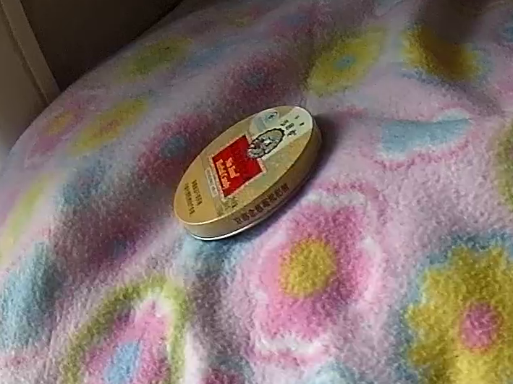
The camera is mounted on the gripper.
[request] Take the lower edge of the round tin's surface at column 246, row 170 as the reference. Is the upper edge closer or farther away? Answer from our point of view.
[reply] Farther away.
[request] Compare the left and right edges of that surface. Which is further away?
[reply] Left.
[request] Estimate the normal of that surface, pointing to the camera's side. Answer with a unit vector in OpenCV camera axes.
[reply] (-0.51, -0.67, -0.54)
